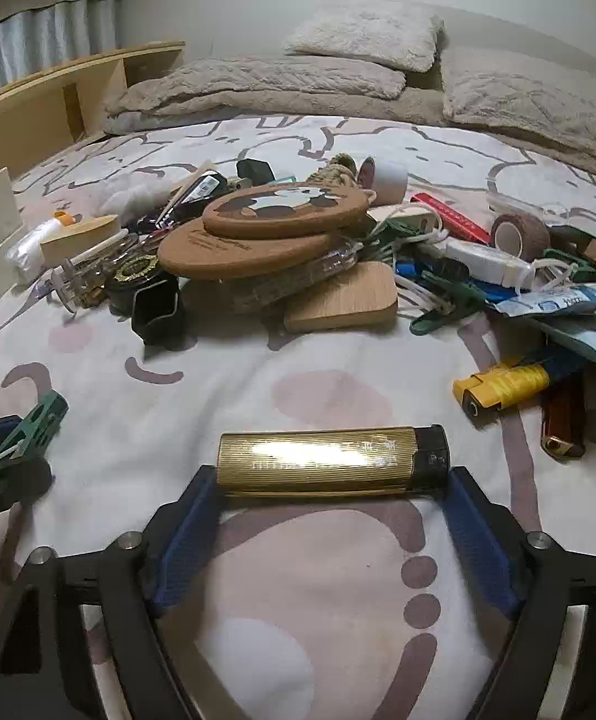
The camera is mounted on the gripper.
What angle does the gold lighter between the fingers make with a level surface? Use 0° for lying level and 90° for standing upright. 1 degree
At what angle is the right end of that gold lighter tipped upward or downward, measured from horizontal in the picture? up by 1 degree
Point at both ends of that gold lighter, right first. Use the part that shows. (449, 459) and (216, 465)
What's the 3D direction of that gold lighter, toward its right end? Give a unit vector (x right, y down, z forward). x=1.00, y=-0.02, z=-0.09
